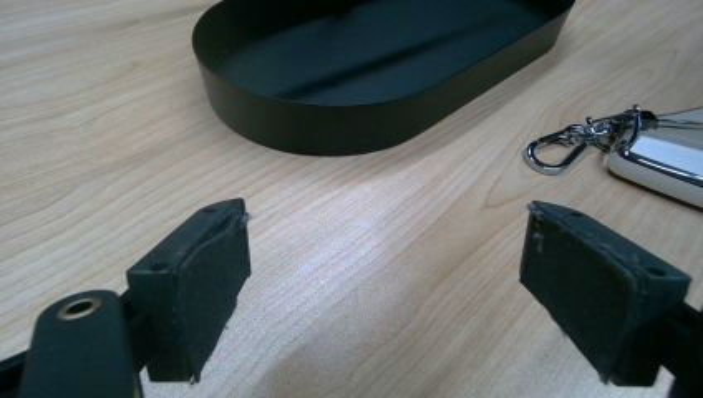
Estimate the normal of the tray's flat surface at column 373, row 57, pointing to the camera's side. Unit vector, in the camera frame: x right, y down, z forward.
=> [0.05, -0.64, -0.77]
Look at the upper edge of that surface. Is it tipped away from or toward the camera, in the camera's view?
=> Away.
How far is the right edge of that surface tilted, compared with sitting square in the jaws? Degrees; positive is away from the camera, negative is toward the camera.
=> 3
